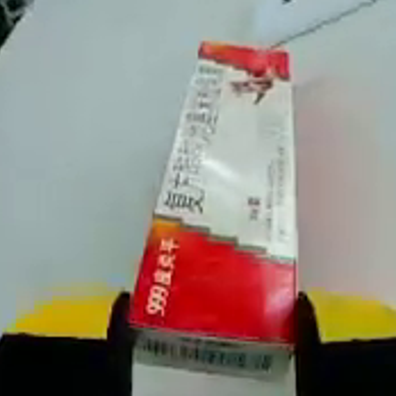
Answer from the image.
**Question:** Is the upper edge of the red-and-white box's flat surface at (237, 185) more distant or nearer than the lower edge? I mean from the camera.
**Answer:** More distant.

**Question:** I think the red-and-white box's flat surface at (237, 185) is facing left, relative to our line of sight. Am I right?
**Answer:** No.

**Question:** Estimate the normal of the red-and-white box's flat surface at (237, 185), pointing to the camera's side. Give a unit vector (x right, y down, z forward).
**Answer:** [0.08, -0.62, -0.78]

